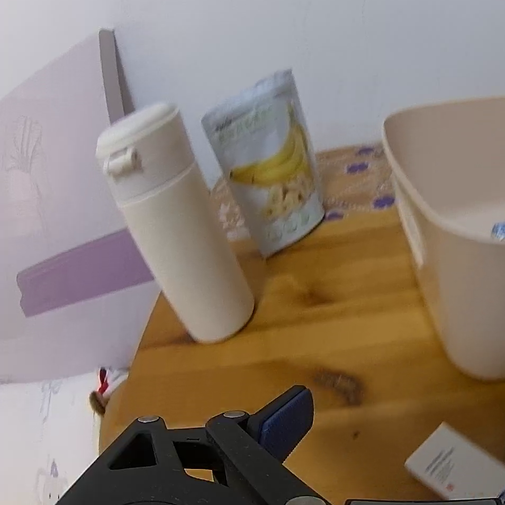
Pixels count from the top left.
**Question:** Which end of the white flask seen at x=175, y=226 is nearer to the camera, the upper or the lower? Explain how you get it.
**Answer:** Ends: upper x=129, y=113; lower x=232, y=335
Axis, lower to upper (right, down, forward): x=-0.33, y=-0.77, z=-0.55
Result: upper

